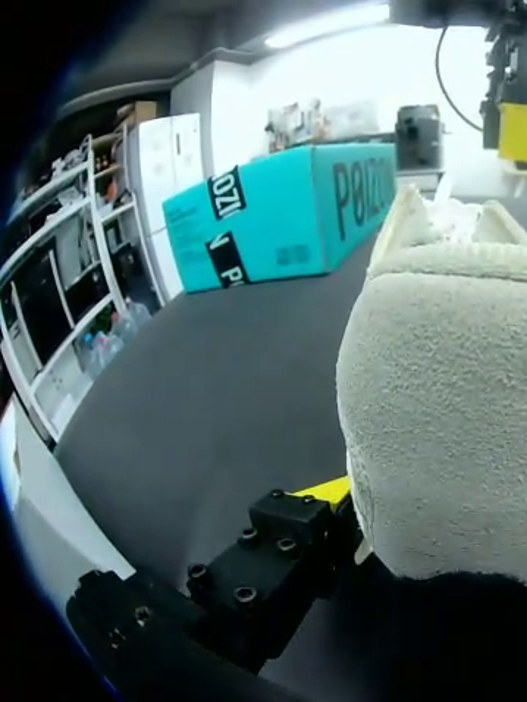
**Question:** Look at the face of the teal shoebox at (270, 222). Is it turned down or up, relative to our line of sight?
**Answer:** down

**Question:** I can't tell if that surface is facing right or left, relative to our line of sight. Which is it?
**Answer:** left

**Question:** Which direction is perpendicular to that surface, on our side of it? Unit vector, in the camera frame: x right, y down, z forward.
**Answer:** [-0.45, 0.62, -0.64]

